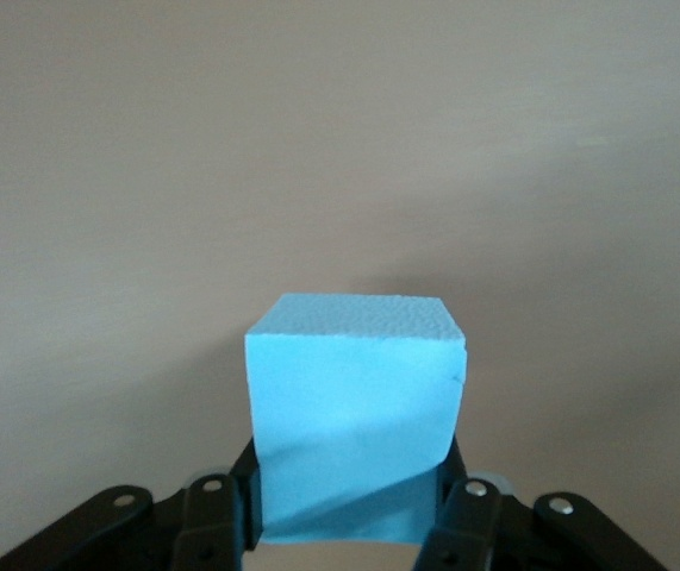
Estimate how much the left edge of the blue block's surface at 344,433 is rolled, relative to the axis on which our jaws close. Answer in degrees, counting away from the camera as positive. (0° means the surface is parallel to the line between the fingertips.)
-3
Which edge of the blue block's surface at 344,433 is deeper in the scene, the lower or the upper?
The lower edge
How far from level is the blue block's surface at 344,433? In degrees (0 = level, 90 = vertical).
11 degrees
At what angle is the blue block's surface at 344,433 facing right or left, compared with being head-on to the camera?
2 degrees left
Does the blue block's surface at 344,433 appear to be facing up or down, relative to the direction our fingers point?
Down
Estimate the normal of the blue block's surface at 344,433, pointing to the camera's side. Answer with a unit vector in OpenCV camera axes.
x=-0.05, y=0.22, z=-0.97
